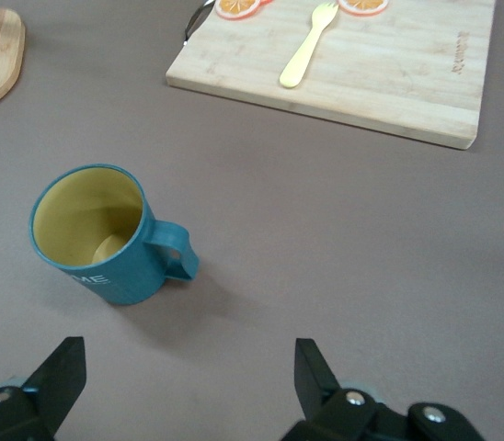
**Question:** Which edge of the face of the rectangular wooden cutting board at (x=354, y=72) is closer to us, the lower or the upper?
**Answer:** Lower.

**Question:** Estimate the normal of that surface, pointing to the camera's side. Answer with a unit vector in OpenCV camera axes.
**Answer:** [-0.02, -0.47, -0.88]

